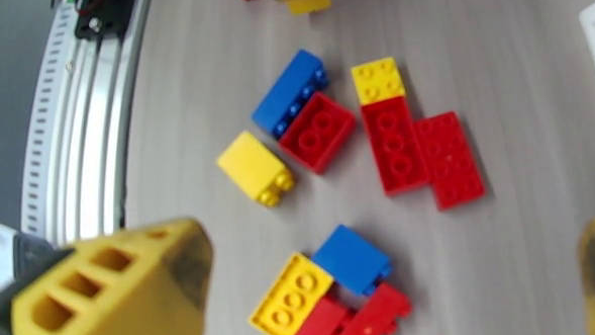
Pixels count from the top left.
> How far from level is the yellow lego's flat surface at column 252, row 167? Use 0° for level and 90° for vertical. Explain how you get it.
Normal (right, down, forward): [-0.19, -0.24, -0.95]
Up: [-0.19, -0.22, -0.96]
Result: 1 degree
